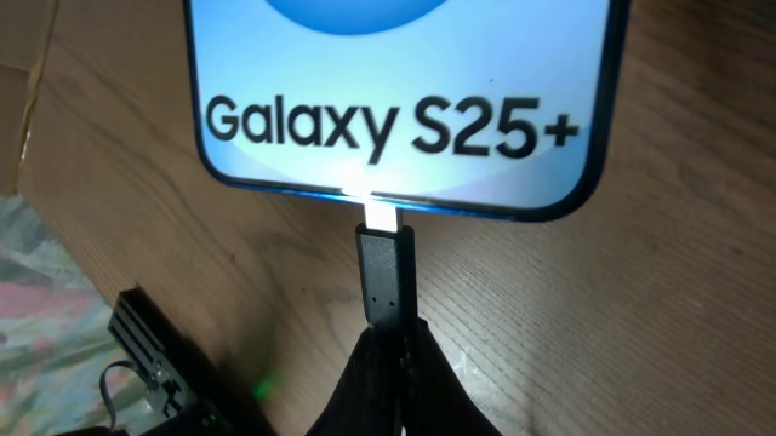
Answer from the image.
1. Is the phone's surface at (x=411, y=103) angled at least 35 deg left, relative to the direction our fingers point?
no
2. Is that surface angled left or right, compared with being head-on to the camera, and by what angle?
16 deg left
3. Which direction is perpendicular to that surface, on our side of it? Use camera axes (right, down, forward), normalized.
(-0.32, 0.23, -0.92)
